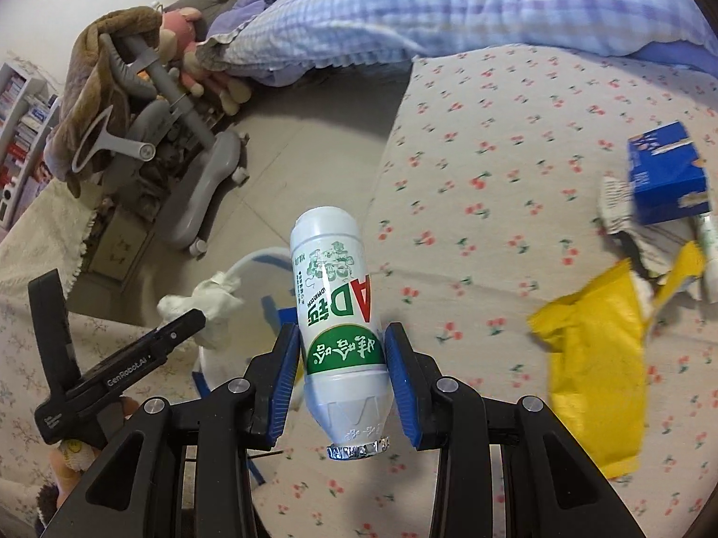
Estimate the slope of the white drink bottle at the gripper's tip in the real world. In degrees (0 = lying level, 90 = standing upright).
7°
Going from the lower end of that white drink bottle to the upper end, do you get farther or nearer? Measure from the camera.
farther
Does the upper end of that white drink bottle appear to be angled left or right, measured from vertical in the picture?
left
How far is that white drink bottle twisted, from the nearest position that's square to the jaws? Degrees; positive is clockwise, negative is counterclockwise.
-11
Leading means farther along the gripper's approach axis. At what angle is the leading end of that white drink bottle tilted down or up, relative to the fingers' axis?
up by 49°
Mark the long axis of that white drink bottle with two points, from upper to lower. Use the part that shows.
322,206 and 358,458
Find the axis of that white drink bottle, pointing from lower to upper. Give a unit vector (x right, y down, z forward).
x=-0.16, y=-0.91, z=0.39
